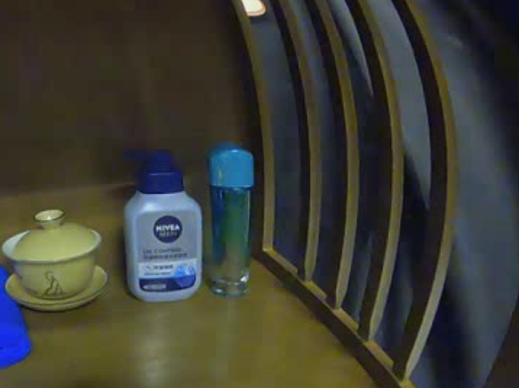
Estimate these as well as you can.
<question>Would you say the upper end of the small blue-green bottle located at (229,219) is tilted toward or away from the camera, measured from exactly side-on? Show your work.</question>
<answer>Ends: upper (228,143); lower (223,296)
Axis, lower to upper (right, down, forward): [0.08, -0.96, -0.26]
Result: toward the camera</answer>
